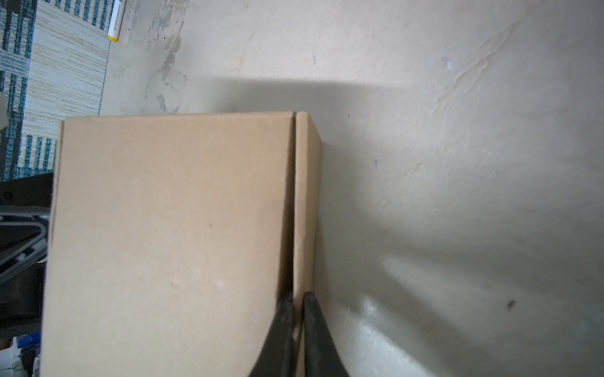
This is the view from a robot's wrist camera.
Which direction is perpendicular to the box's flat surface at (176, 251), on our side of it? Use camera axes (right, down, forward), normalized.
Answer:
x=-0.23, y=-0.06, z=-0.97
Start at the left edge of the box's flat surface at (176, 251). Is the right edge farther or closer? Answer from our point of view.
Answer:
Closer.
